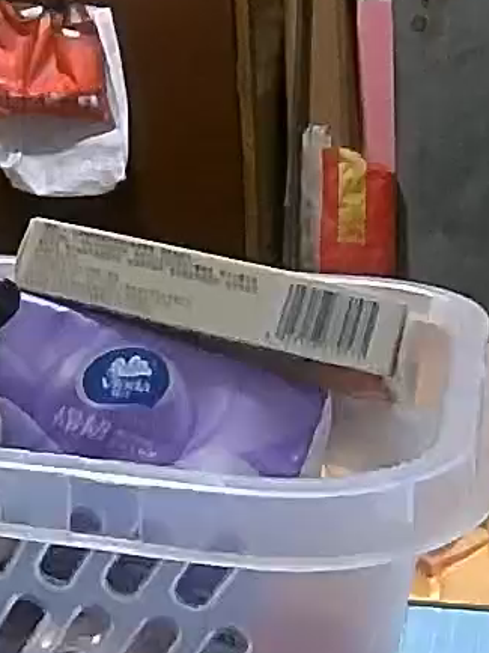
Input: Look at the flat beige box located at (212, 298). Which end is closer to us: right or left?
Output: Right.
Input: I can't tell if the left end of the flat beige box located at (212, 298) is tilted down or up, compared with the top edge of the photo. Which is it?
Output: Up.
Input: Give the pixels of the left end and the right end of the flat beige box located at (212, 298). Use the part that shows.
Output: (18, 252) and (405, 346)
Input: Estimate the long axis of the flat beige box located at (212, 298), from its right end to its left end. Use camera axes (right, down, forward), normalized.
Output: (-0.93, -0.23, 0.27)
